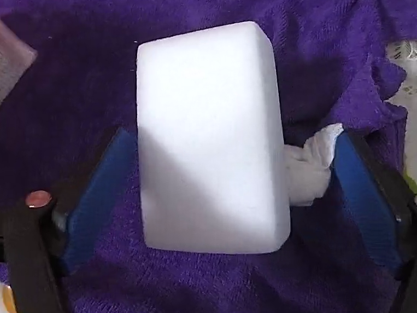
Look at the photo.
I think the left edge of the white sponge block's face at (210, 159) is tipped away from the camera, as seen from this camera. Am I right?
Yes
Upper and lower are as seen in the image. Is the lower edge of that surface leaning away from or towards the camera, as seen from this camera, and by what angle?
Away by 5 degrees
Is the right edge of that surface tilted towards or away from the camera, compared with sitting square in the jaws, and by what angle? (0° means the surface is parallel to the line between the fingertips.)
Towards by 16 degrees
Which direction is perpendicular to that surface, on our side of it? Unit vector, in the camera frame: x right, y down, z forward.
[-0.34, 0.07, -0.94]
